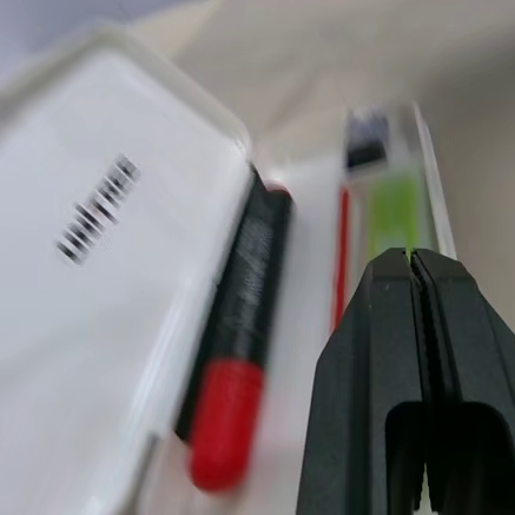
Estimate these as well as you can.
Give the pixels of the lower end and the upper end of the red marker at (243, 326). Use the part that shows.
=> (212, 491) and (271, 183)
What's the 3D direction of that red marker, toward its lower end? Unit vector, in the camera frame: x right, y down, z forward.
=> x=-0.14, y=0.75, z=-0.65
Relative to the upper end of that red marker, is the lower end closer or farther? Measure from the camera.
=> closer
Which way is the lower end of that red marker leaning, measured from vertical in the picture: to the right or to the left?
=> left
